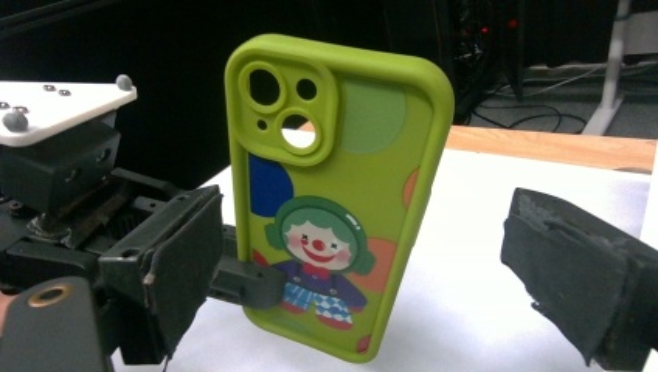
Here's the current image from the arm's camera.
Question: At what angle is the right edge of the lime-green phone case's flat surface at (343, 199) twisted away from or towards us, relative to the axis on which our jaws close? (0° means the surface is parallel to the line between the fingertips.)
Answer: 17° towards us.

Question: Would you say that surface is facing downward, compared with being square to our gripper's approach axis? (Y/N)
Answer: Y

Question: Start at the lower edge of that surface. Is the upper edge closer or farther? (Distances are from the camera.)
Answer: Closer.

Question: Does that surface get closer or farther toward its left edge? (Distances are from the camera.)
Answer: Farther.

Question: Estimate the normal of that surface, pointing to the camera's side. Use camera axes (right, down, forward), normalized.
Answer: [-0.29, 0.50, -0.82]

